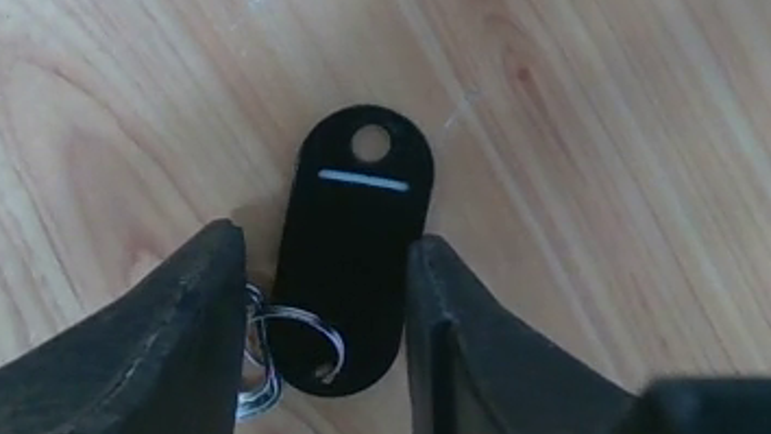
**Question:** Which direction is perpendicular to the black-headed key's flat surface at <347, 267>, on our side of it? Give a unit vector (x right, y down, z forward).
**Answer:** x=0.03, y=0.29, z=-0.96

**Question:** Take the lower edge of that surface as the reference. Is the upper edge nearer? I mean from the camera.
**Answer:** Yes.

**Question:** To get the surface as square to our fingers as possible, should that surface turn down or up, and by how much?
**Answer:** Turn it 38° down.

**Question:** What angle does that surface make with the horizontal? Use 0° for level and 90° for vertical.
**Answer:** 2°.

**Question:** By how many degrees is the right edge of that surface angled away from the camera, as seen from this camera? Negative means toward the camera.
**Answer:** 0

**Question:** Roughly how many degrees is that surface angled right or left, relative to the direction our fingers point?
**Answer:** 2° right.

